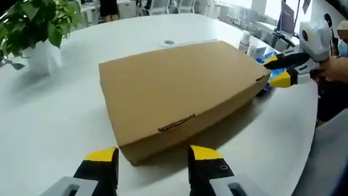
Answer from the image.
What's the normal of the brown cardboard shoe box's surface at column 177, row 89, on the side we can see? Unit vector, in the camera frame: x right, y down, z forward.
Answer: [0.11, -0.68, -0.73]
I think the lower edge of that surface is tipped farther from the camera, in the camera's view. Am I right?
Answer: no
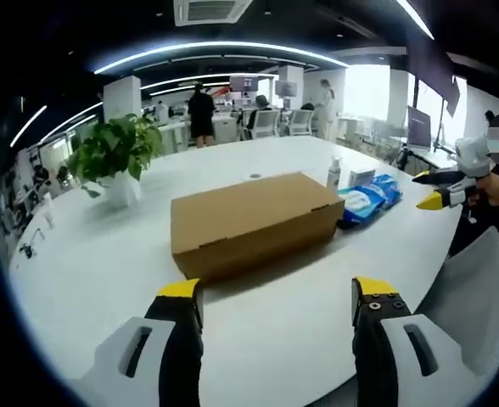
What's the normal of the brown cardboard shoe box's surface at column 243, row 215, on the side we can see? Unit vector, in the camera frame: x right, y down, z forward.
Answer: [-0.08, -0.84, -0.54]
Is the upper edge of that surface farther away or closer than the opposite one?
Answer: farther away
